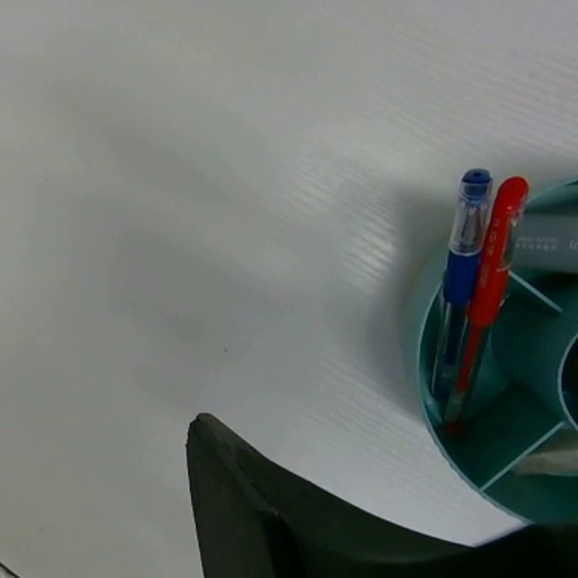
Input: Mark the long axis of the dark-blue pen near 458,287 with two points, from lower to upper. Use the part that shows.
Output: 437,400 and 480,169
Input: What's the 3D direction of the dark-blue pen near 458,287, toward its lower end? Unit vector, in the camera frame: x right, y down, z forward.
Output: [0.07, 0.72, 0.69]
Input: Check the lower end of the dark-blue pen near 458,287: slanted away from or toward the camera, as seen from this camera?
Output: Away from the camera
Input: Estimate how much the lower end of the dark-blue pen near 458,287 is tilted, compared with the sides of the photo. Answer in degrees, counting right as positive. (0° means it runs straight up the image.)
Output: -11
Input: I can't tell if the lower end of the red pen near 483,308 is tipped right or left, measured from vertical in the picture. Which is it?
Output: Left
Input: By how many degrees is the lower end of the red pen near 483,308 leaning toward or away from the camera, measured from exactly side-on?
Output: Away from the camera by 46 deg
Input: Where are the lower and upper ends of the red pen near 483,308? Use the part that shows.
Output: 451,431 and 517,176
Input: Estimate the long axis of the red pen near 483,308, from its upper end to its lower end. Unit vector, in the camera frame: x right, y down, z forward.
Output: [0.05, 0.73, 0.68]
